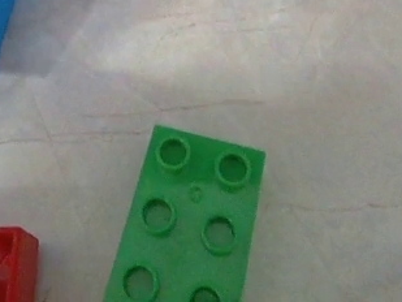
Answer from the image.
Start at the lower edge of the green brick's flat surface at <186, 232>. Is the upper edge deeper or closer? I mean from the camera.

deeper

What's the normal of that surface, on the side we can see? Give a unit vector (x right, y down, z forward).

[0.03, -0.36, -0.93]

